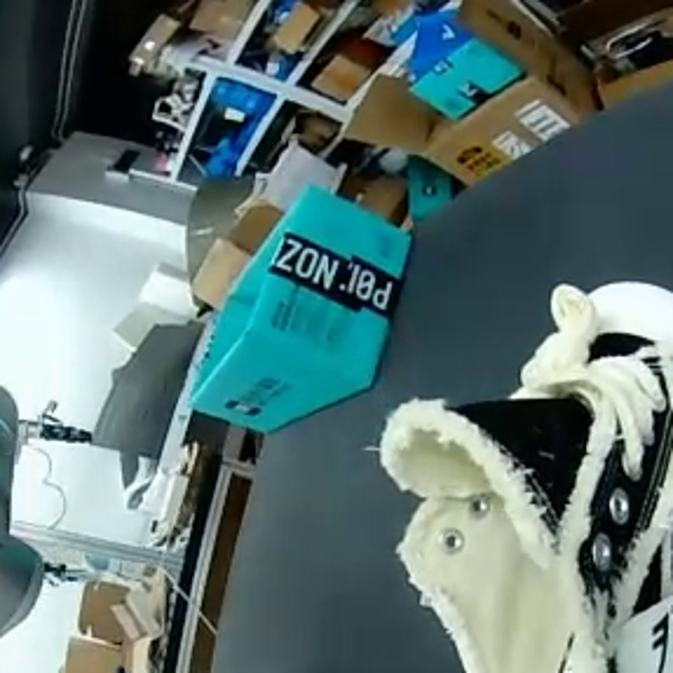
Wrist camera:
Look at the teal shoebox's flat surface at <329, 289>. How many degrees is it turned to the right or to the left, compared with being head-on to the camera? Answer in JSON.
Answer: {"direction": "right", "degrees": 28}
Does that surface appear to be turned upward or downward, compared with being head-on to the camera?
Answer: Up
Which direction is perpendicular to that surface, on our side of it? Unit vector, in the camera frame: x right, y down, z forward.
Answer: (0.45, -0.31, -0.84)
